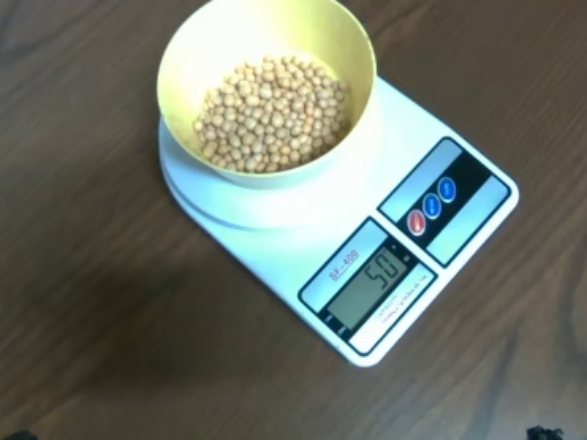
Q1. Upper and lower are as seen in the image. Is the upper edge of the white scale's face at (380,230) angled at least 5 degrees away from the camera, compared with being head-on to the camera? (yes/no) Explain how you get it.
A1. Normal (right, down, forward): [-0.01, -0.31, -0.95]
Result: Yes.

